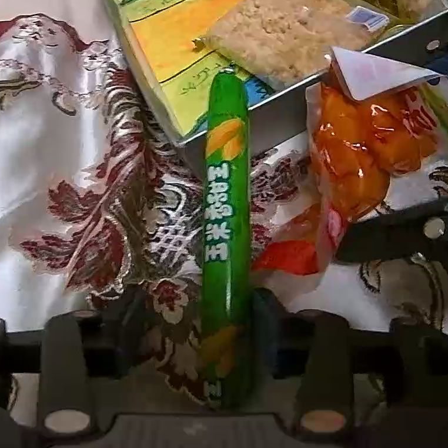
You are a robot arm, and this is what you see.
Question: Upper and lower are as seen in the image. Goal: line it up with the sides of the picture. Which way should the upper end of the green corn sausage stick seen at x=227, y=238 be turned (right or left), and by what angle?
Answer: Turn it left by 1 deg

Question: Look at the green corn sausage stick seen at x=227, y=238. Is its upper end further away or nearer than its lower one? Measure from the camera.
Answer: Further away

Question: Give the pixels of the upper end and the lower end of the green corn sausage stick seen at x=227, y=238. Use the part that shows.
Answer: x=229, y=67 and x=221, y=408

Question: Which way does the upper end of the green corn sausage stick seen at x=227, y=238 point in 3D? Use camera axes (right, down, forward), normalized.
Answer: (0.02, -0.97, 0.25)

